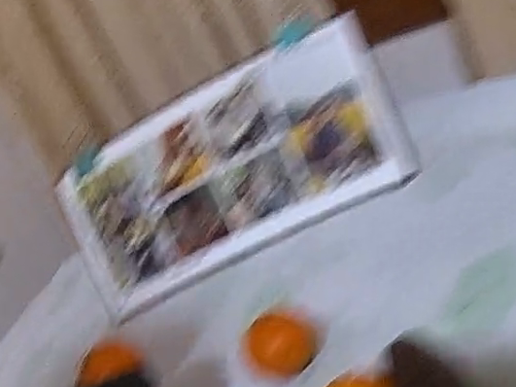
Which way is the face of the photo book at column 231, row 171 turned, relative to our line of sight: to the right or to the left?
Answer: left
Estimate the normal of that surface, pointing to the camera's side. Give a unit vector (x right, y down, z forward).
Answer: [-0.28, 0.11, -0.95]
